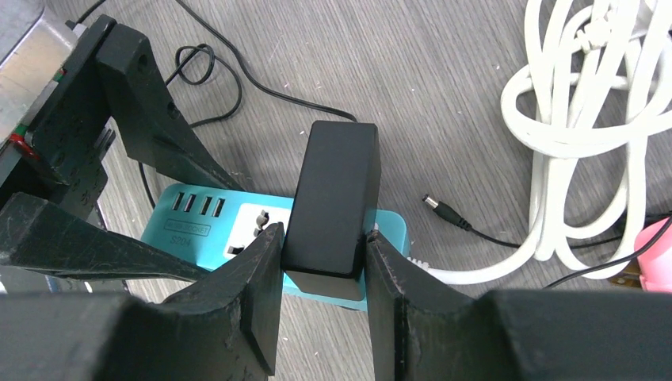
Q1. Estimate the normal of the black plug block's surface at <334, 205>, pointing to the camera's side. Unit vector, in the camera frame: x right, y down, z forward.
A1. x=-0.12, y=-0.37, z=-0.92

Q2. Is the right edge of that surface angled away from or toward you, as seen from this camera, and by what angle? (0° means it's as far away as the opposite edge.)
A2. 7 deg toward me

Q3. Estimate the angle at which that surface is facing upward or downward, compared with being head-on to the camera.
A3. 19 deg upward

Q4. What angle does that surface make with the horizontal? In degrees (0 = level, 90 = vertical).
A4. 22 deg

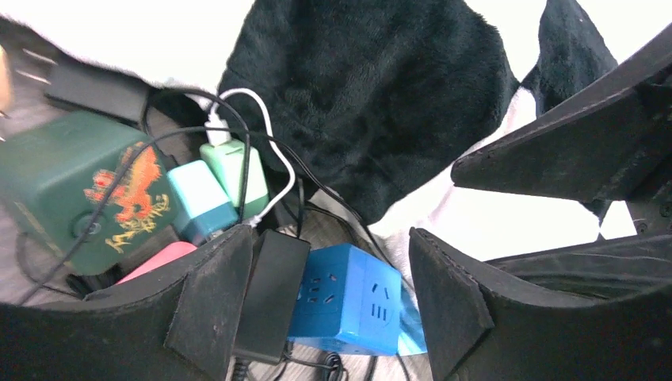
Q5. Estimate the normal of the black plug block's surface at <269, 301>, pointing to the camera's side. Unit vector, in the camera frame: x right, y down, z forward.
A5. x=0.38, y=-0.37, z=-0.85

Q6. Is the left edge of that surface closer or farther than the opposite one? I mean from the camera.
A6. closer

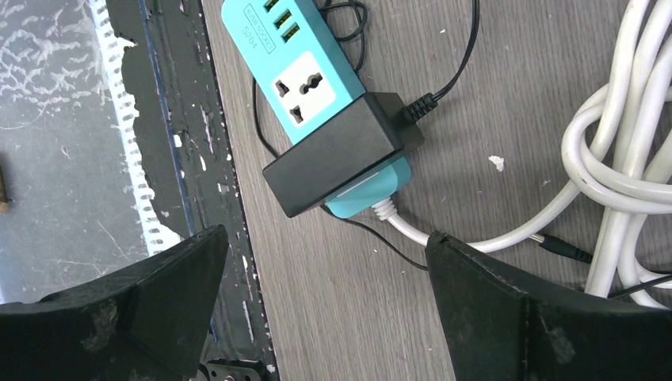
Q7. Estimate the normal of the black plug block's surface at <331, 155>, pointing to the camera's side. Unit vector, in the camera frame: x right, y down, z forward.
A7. x=-0.43, y=0.18, z=-0.89

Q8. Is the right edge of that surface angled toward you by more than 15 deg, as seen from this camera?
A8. yes

